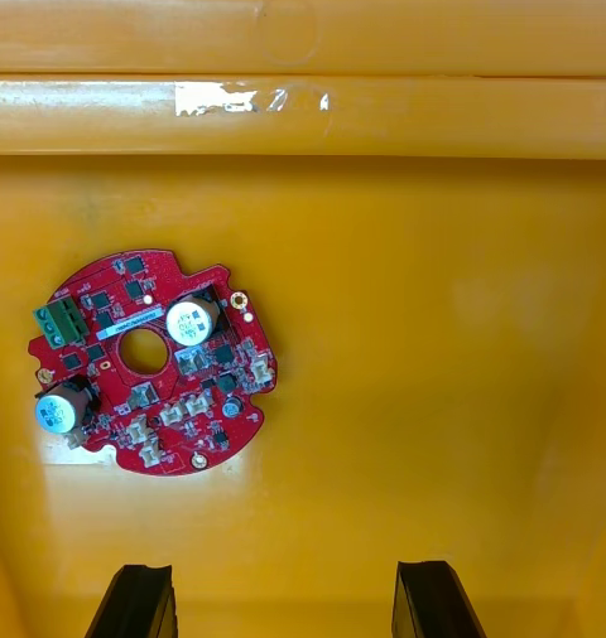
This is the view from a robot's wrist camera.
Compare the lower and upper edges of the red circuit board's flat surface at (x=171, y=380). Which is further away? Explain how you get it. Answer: Normal (right, down, forward): (-0.03, 0.25, -0.97)
Result: lower
